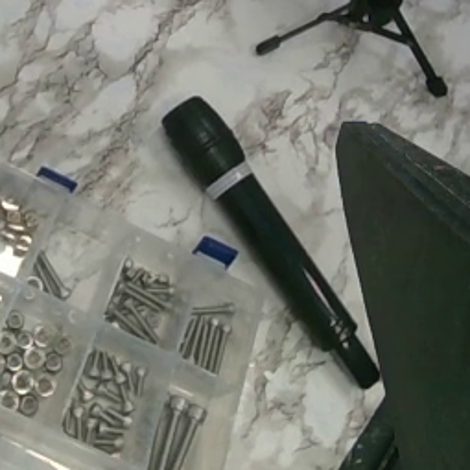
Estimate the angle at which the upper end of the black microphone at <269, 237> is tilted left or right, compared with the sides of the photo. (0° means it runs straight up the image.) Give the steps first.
Ends: upper <177, 106>; lower <372, 384>
Result: 35 deg left
